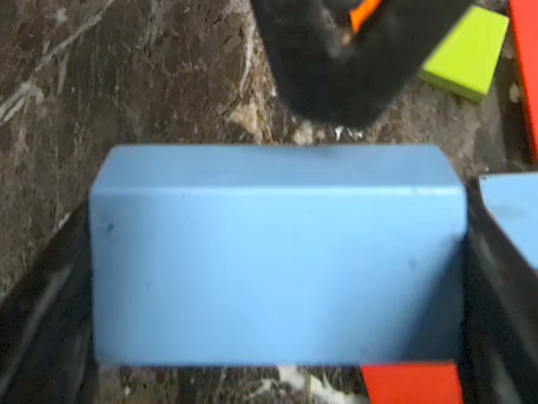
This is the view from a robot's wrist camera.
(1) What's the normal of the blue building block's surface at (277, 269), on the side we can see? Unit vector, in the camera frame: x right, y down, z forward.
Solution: x=0.03, y=0.43, z=-0.90
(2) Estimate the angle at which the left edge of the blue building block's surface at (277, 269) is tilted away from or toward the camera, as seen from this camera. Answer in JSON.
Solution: {"direction": "toward", "degrees": 3}
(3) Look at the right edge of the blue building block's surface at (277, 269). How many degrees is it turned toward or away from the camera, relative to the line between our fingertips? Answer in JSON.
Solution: {"direction": "away", "degrees": 1}
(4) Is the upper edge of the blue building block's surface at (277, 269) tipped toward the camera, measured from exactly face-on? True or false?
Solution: true
